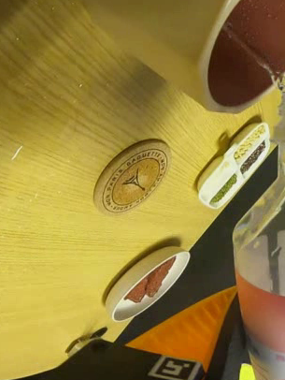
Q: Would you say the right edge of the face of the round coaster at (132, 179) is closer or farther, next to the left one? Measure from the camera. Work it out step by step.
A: Normal (right, down, forward): (0.62, 0.56, -0.55)
Result: farther
